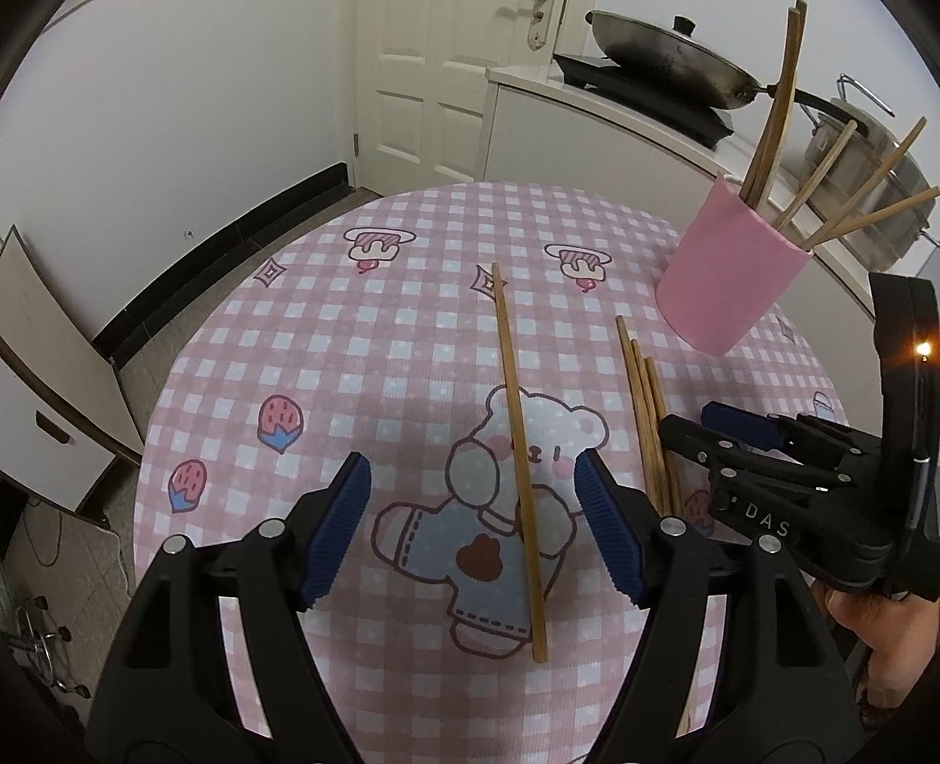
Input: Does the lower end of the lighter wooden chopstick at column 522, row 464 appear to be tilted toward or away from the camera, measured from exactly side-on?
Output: toward the camera
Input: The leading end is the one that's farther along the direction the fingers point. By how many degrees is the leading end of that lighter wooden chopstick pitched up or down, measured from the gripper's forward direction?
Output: 41° up
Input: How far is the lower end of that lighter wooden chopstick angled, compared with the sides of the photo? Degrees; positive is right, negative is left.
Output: 7
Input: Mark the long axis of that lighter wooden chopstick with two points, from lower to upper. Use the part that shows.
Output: column 541, row 662 and column 494, row 262
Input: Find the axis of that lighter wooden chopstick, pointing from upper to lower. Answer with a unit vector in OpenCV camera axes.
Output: (0.06, 0.86, -0.50)
